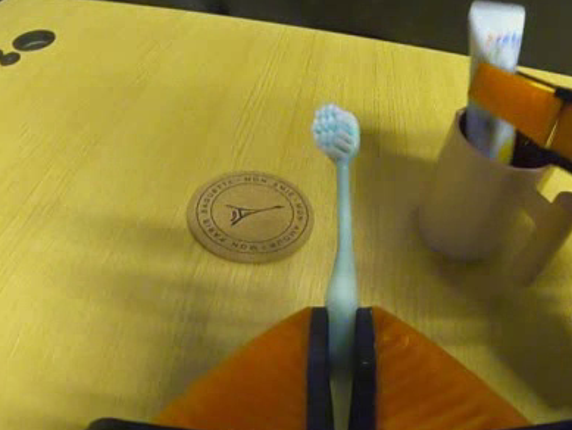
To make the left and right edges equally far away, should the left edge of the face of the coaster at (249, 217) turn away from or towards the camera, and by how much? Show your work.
Normal (right, down, forward): (0.09, -0.63, -0.77)
Result: turn it away from the camera by 3°
